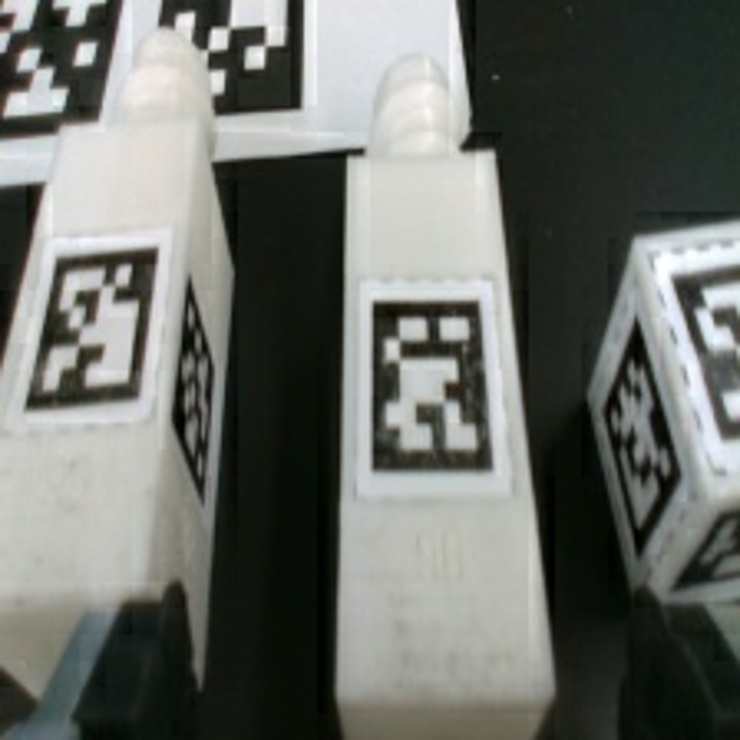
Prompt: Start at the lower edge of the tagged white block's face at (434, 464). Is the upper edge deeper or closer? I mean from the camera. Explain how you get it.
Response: Normal (right, down, forward): (-0.03, -0.58, -0.82)
Result: deeper

